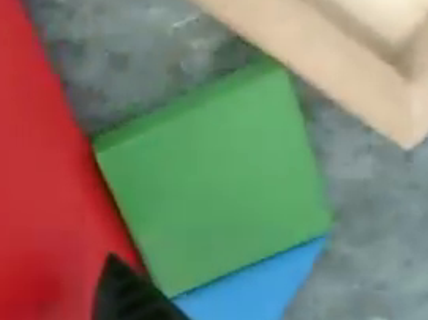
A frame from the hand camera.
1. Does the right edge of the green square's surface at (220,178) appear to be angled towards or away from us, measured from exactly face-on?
away
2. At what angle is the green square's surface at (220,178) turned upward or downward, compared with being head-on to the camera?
25° down
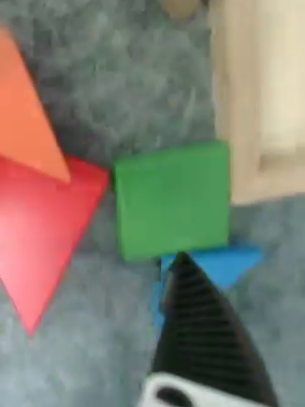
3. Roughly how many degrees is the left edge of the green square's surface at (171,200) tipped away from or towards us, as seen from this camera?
19° towards
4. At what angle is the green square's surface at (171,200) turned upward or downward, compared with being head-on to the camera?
19° down
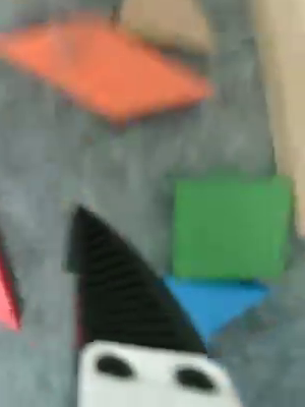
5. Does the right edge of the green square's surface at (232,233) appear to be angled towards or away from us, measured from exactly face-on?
away
